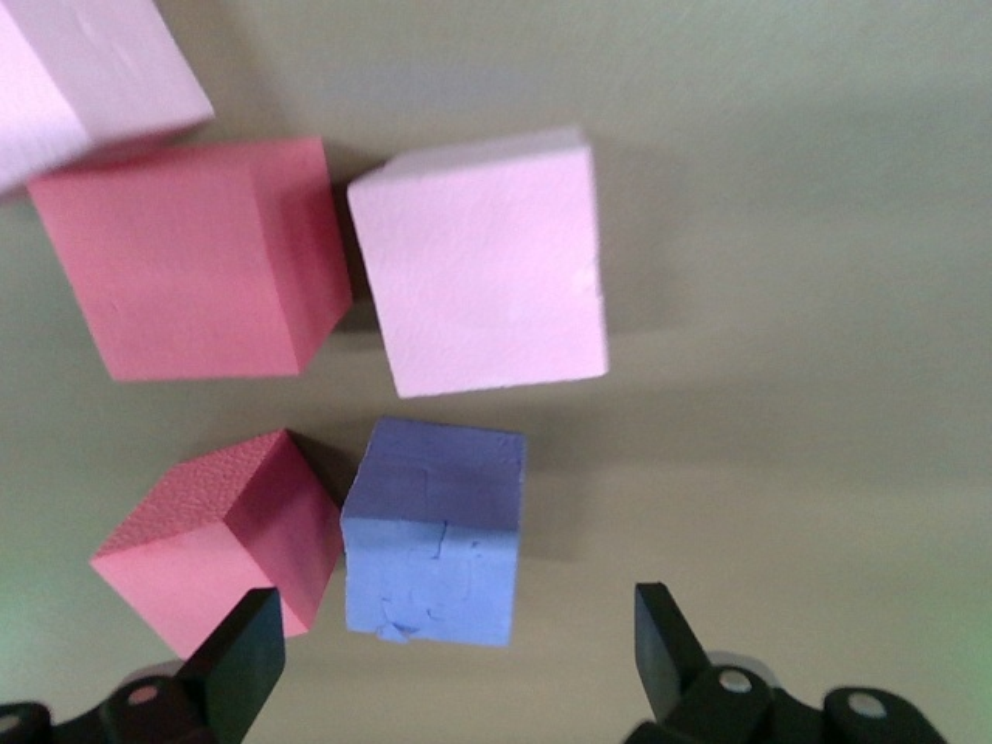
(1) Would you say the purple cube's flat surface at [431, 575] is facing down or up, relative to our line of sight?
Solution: Down.
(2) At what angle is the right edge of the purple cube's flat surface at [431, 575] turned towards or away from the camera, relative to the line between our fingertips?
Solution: 5 deg towards.
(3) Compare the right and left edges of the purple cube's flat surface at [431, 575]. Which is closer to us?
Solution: Right.
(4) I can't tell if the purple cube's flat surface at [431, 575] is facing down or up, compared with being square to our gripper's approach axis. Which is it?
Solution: Down.
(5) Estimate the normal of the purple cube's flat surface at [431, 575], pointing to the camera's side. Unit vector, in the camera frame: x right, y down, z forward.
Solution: (-0.08, 0.47, -0.88)
